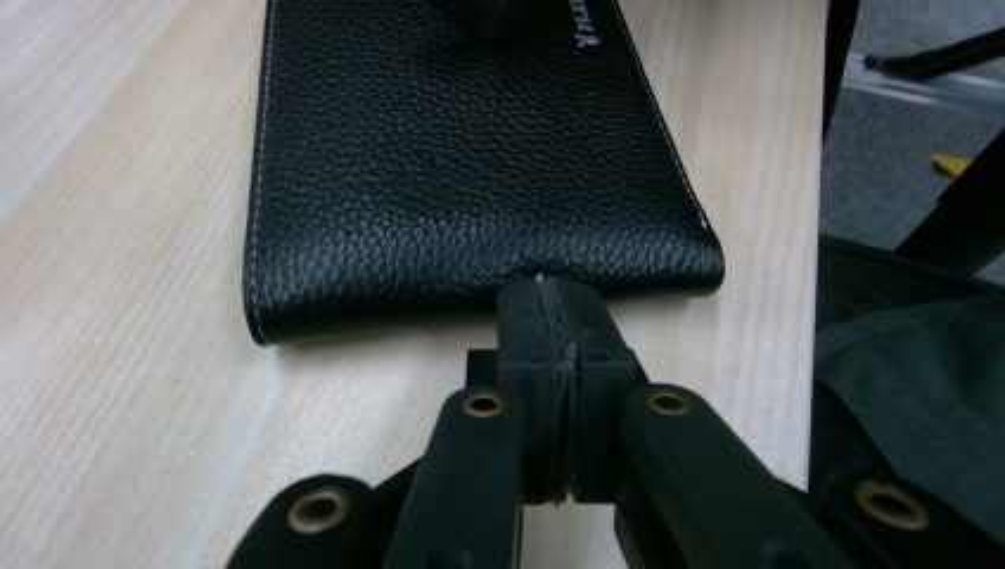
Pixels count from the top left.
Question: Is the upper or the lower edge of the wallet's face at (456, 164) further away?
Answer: Upper.

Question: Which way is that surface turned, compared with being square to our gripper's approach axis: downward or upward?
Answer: Up.

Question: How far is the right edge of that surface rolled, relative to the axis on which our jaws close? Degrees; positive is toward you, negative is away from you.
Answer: -2

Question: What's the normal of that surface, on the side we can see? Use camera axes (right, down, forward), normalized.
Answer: [0.04, -0.43, -0.90]

